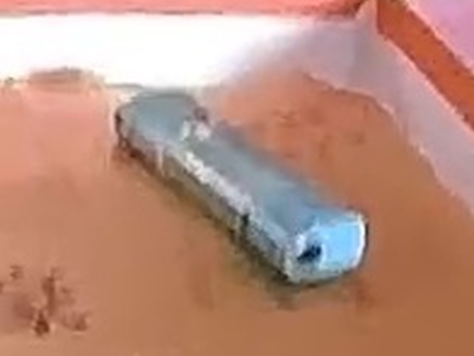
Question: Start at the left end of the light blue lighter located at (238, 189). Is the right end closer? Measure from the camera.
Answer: Yes

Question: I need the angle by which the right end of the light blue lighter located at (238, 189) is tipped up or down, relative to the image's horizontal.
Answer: 38° down

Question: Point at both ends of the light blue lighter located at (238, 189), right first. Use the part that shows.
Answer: (352, 280) and (123, 101)

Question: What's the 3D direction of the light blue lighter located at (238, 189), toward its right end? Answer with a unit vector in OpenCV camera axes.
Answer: [0.59, 0.46, -0.67]

